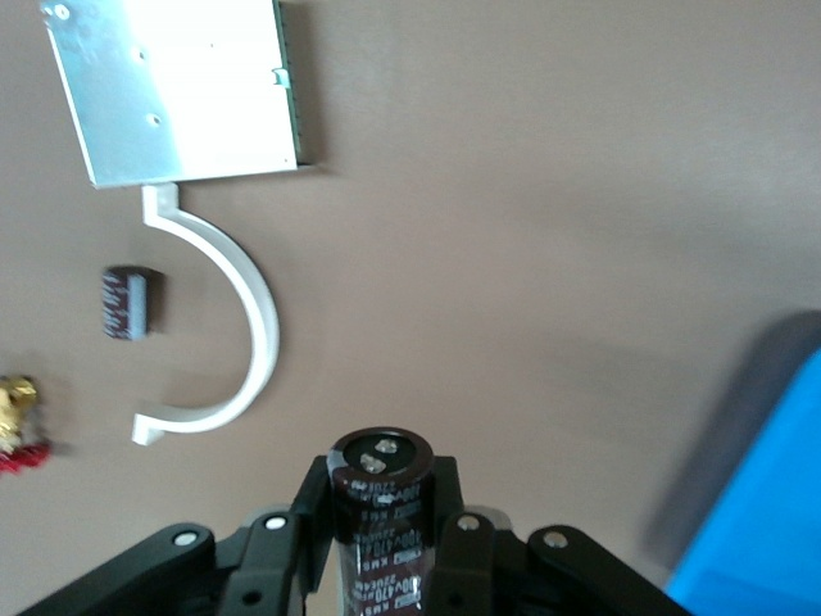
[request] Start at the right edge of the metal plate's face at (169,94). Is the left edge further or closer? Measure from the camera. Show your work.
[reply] Normal (right, down, forward): (-0.13, 0.33, -0.94)
Result: Further.
